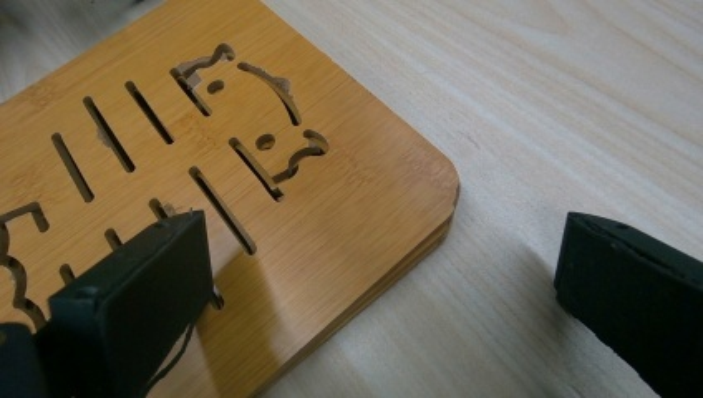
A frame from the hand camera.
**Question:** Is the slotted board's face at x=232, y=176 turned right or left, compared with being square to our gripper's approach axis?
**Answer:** Left

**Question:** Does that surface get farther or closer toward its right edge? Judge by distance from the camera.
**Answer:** Closer

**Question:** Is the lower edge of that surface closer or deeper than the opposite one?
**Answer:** Closer

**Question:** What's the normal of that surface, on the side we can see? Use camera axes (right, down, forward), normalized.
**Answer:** (-0.12, -0.39, -0.91)

